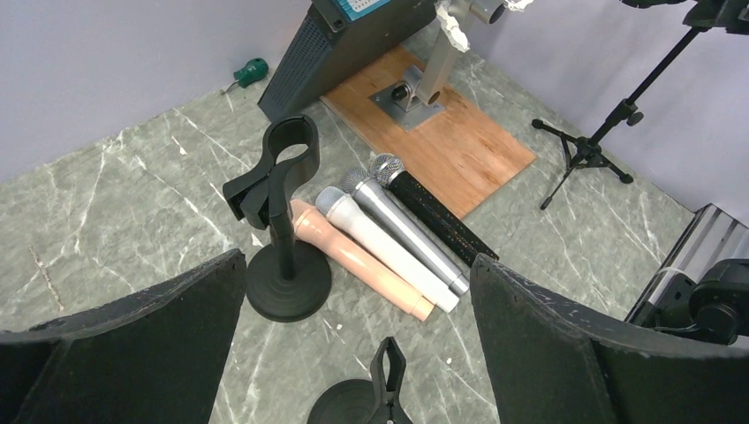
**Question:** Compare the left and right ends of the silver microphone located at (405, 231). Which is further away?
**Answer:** the left end

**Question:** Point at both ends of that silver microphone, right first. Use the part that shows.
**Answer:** (467, 290) and (346, 174)

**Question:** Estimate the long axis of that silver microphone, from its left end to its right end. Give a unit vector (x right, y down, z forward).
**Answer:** (0.70, 0.67, -0.24)

